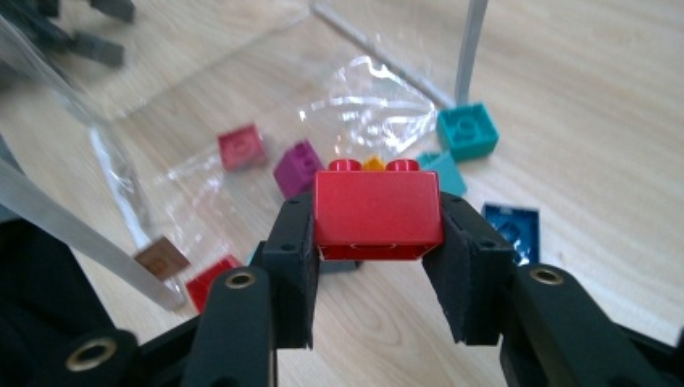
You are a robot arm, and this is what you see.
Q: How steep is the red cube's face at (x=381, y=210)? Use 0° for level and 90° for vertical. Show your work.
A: Normal (right, down, forward): [-0.02, -0.28, -0.96]
Up: [-0.13, -0.49, -0.86]
Result: 15°
